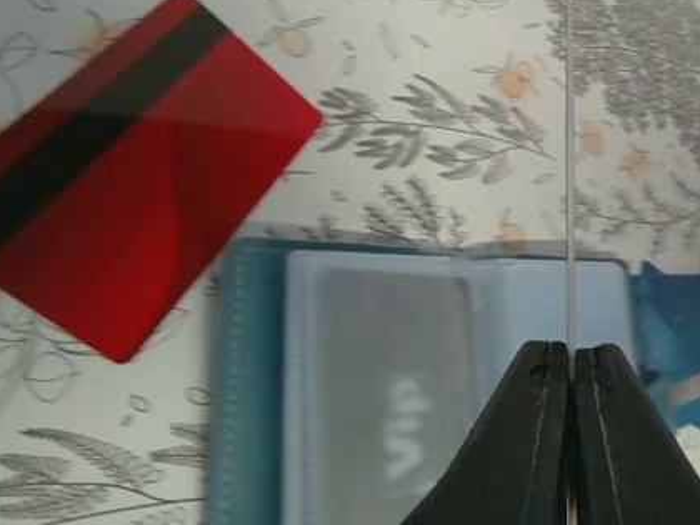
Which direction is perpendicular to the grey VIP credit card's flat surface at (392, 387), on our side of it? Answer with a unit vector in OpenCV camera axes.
[0.55, -0.18, -0.82]

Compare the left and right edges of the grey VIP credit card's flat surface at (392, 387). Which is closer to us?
Left

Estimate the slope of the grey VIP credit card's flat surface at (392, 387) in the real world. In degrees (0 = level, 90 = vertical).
4°

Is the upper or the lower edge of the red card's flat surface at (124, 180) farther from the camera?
Upper

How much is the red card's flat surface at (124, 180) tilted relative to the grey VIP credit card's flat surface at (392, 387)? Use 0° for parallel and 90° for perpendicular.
4°

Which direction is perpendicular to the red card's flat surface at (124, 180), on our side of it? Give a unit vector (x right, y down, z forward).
[0.49, -0.17, -0.86]

